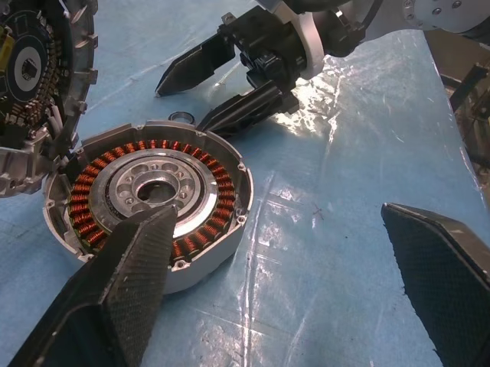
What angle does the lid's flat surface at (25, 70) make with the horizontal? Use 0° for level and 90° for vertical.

89°.

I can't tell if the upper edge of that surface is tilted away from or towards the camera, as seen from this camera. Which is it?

Towards the camera.

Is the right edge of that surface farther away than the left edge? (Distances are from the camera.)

Yep.

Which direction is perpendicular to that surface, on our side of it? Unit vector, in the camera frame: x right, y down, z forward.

(0.97, 0.23, 0.01)

